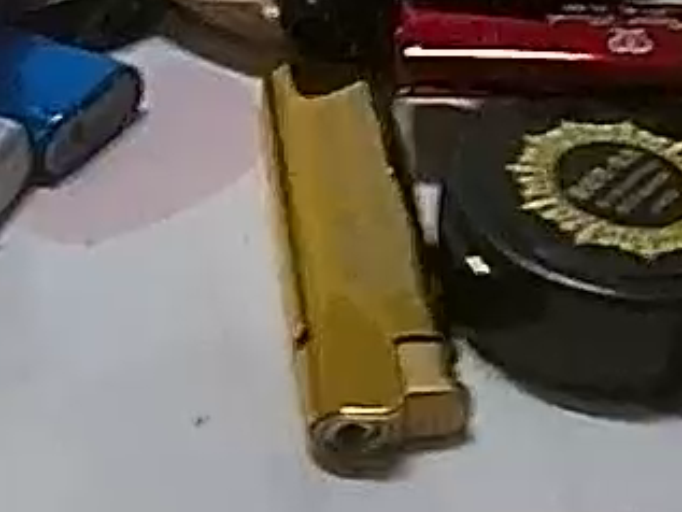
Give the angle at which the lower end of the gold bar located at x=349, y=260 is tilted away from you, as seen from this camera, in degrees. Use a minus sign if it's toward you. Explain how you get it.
Ends: lower x=386, y=460; upper x=313, y=61
Axis, upper to lower (right, down, forward): x=0.11, y=0.65, z=-0.76
Result: -50
